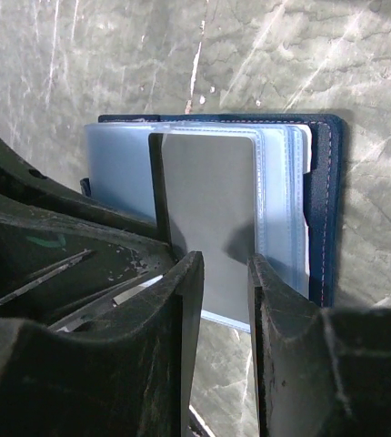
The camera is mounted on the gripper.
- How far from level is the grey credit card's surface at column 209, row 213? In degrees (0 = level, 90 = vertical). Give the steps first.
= Normal (right, down, forward): [-0.63, 0.33, -0.70]
Up: [-0.78, 0.22, -0.58]
Result: 13°.
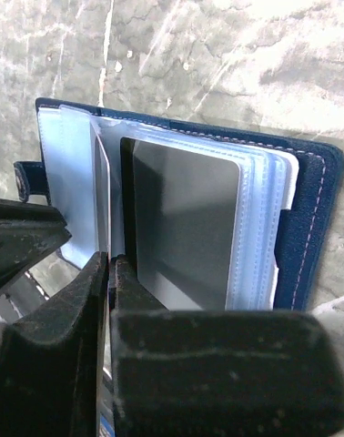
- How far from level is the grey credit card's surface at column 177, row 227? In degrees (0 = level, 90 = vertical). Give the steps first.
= Normal (right, down, forward): [-0.71, 0.33, -0.63]
Up: [-0.66, 0.32, -0.68]
Result: 4°.
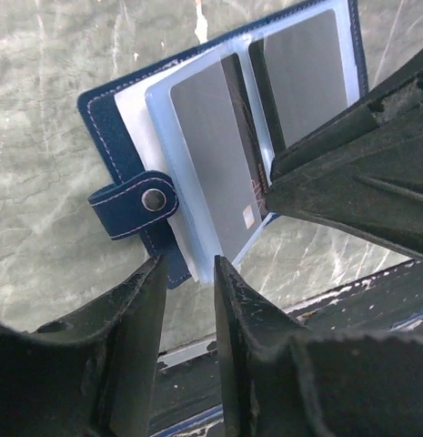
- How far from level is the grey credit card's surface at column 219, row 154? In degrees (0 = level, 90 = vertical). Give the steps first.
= Normal (right, down, forward): [0.75, 0.12, -0.65]
Up: [0.44, 0.31, -0.84]
Result: 24°.
